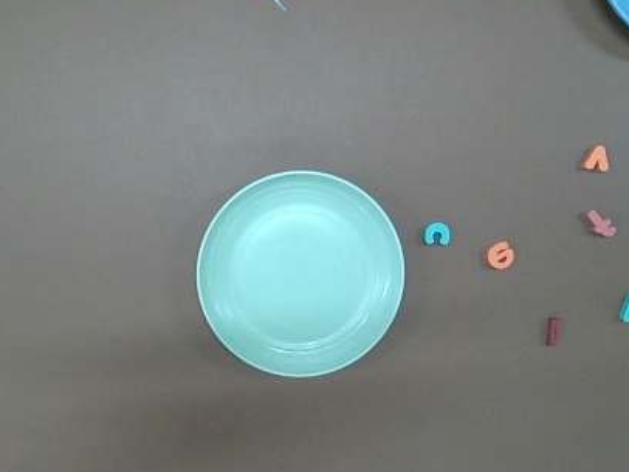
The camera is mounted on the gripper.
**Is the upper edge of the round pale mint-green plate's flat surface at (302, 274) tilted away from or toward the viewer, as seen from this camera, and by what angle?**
6 degrees toward

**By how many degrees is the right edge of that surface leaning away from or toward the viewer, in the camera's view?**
6 degrees away

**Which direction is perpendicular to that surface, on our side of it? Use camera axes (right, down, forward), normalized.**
(0.12, 0.04, -0.99)

